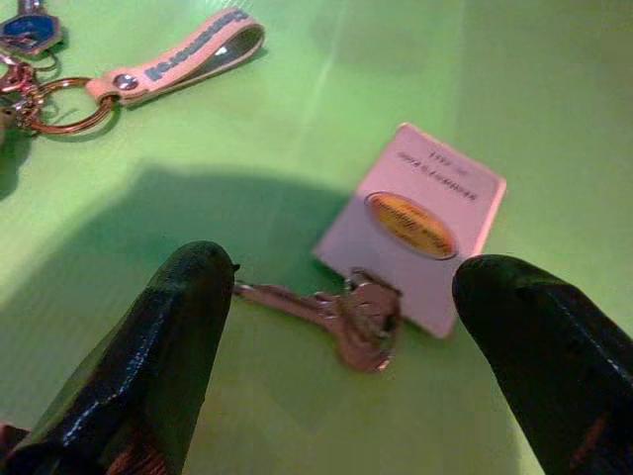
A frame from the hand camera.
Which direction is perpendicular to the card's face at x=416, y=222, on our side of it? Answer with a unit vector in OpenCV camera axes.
x=0.21, y=-0.49, z=-0.85

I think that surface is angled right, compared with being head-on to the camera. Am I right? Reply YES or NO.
YES

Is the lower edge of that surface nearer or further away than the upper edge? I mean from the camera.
nearer

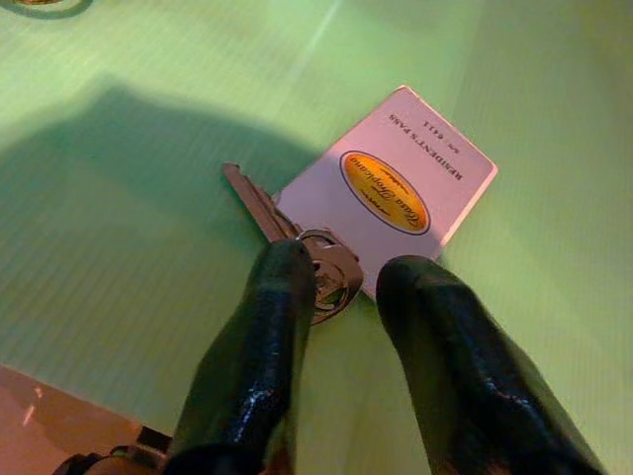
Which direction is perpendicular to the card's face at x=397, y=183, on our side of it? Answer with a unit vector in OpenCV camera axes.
x=0.36, y=-0.37, z=-0.86

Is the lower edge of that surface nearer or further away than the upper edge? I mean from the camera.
nearer

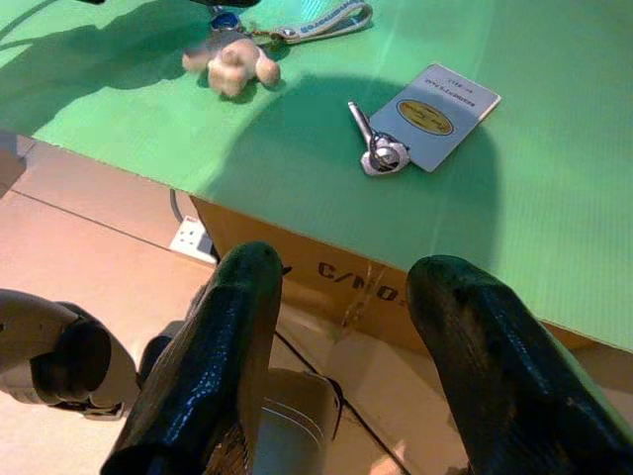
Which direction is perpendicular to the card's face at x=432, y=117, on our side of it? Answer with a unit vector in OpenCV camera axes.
x=0.03, y=-0.45, z=-0.89

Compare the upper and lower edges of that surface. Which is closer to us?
the lower edge

